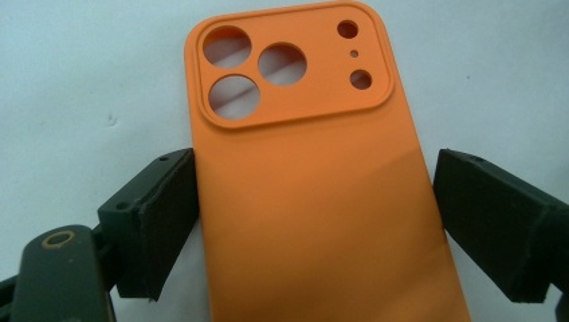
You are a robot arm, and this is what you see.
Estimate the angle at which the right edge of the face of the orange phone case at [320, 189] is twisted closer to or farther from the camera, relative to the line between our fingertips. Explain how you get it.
Normal (right, down, forward): [0.03, -0.20, -0.98]
Line between the fingertips: [1.00, 0.00, 0.00]
Result: Farther by 2 deg.
